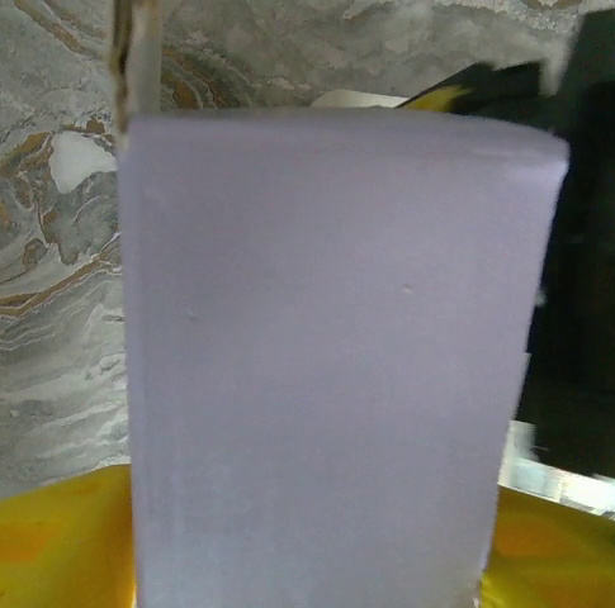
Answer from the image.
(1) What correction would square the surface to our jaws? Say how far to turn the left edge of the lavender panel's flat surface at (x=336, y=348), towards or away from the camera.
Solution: 0°.
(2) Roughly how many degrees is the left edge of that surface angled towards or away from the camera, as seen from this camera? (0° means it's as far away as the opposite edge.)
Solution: Towards by 8°.
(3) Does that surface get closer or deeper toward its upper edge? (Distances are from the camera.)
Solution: Closer.
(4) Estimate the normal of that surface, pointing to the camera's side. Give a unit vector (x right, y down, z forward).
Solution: [0.08, 0.27, -0.96]
